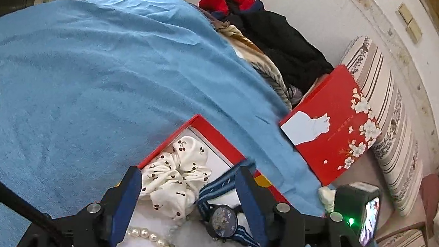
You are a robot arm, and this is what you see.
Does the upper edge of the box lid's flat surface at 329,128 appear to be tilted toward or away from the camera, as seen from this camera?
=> Toward the camera.
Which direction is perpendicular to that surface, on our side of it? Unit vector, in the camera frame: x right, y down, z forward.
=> [-0.16, 0.24, -0.96]
